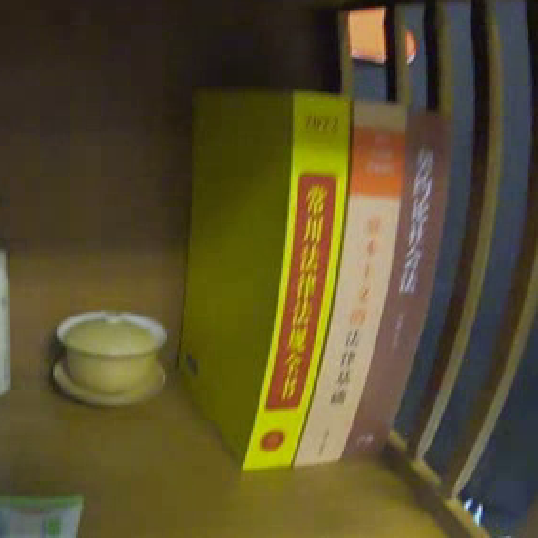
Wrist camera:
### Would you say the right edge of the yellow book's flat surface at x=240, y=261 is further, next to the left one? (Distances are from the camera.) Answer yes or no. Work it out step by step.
Normal (right, down, forward): x=-0.89, y=0.01, z=-0.45
Result: No

